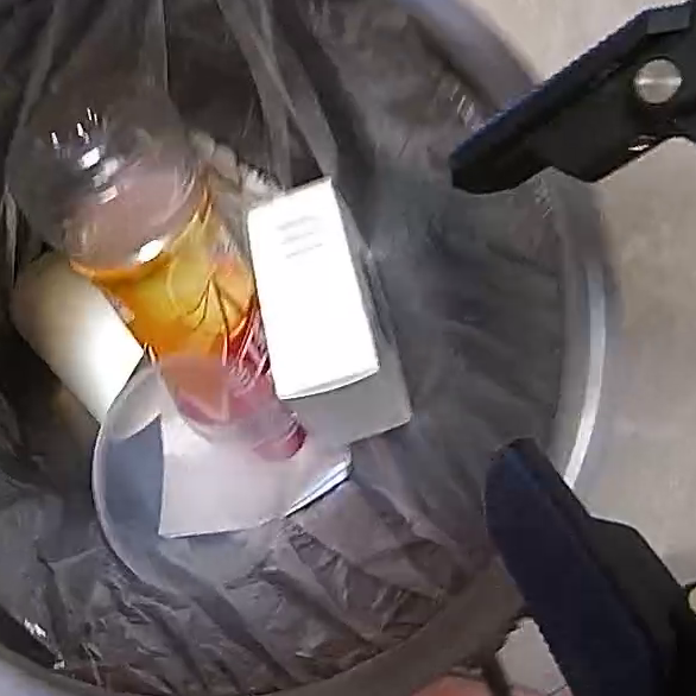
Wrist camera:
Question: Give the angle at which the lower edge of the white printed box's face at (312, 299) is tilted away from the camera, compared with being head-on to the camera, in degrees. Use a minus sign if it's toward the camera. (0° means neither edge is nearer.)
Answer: -20

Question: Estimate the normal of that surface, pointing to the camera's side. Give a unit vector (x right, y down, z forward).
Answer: [-0.03, -0.28, -0.96]

